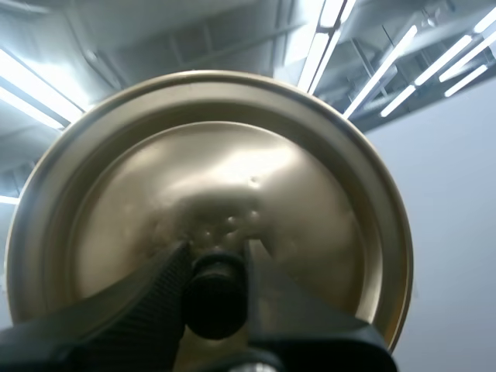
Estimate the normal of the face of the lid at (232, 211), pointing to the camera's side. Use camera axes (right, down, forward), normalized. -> x=0.03, y=0.03, z=-1.00
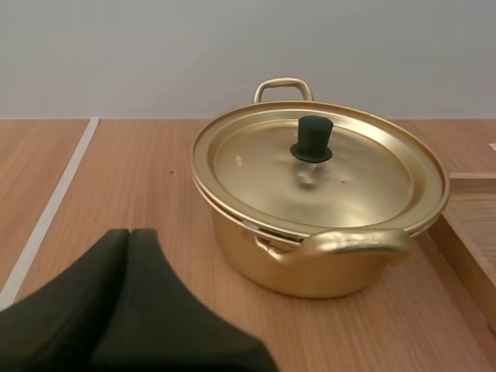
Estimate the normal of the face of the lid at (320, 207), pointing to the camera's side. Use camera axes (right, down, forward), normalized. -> x=0.05, y=-0.81, z=-0.58
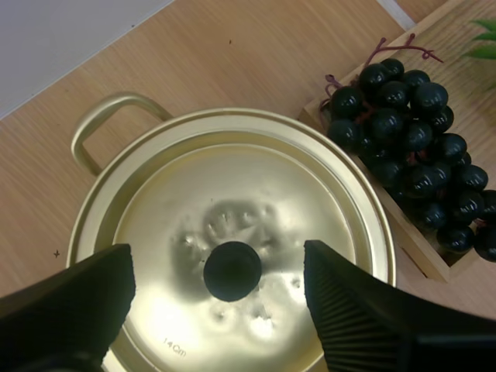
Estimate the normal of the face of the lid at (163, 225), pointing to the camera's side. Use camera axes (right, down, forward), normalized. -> x=-0.04, y=-0.15, z=-0.99
